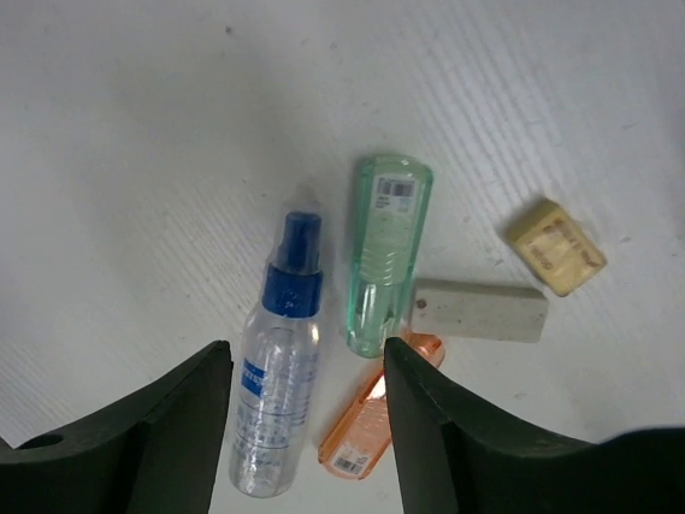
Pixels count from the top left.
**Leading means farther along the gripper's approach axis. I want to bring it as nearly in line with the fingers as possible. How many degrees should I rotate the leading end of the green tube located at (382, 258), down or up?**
Turn it 65° down

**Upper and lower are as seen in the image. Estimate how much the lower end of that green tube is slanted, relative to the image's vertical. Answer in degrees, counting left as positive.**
9

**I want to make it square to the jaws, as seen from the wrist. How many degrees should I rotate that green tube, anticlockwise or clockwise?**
Turn it 7° anticlockwise

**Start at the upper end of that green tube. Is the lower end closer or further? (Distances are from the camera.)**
Further

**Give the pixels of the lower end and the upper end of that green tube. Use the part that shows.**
(367, 357) and (398, 155)

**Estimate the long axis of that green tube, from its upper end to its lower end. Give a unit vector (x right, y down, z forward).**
x=-0.11, y=0.93, z=0.36

